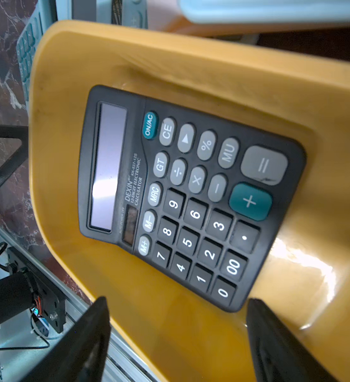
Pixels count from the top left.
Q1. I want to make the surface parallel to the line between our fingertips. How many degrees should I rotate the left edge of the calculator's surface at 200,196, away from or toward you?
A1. Turn it toward me by 25°

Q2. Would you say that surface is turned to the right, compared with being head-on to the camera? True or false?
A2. False

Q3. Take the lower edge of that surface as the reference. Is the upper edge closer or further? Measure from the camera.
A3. Closer

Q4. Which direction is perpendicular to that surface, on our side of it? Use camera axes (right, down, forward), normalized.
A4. (-0.43, 0.23, -0.87)

